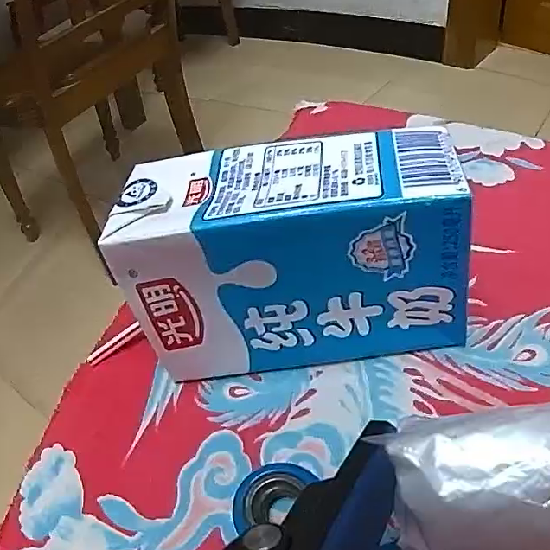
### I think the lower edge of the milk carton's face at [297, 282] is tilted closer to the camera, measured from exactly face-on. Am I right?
nope

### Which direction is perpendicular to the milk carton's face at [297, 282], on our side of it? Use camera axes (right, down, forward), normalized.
x=-0.05, y=0.69, z=-0.72

